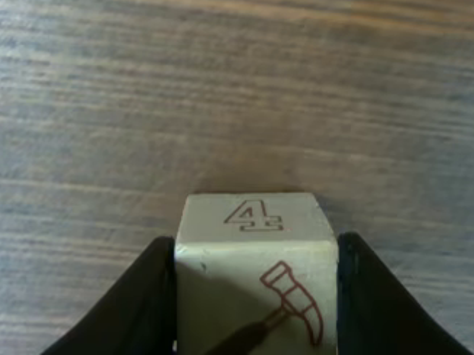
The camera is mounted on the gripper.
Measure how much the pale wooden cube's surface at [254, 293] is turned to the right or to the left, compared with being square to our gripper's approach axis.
4° to the right
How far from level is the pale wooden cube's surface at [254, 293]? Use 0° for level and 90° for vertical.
5°
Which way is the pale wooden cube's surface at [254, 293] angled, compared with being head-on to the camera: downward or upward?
Downward
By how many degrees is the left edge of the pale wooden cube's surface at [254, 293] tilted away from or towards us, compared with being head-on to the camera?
3° towards us
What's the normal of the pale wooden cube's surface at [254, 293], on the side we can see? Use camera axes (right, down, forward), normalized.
(0.01, 0.19, -0.98)
